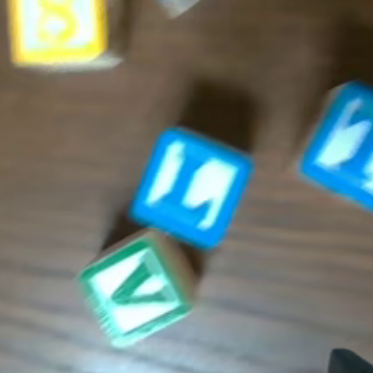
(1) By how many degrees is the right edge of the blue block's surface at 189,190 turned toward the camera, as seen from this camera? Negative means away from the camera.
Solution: 5
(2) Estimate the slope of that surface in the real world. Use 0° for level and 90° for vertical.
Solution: 0°
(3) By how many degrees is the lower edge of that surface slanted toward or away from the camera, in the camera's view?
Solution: Away by 7°
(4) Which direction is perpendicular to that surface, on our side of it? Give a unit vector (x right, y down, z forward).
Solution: [-0.10, 0.12, -0.99]
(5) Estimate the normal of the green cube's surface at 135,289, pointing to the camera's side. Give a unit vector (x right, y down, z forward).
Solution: [-0.09, 0.11, -0.99]
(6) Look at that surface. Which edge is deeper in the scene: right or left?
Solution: Left
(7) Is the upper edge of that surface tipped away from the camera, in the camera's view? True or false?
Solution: False
